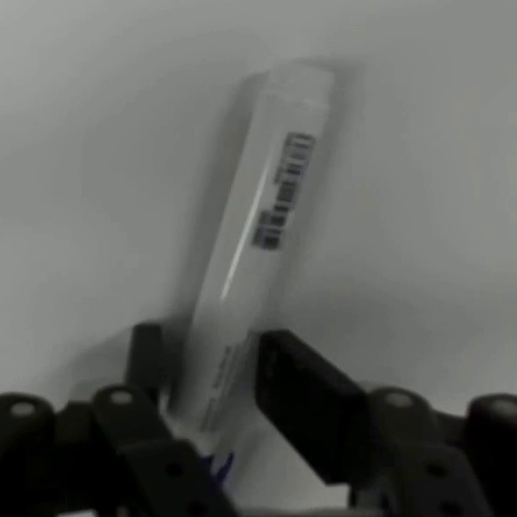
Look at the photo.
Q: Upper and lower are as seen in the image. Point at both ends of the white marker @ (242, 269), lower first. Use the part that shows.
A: (183, 461) and (306, 65)
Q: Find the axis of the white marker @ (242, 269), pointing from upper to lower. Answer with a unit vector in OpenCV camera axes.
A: [-0.28, 0.94, 0.21]
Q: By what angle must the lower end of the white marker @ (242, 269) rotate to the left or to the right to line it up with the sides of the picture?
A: turn it right by 17 degrees
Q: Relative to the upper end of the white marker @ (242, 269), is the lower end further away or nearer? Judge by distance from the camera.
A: further away
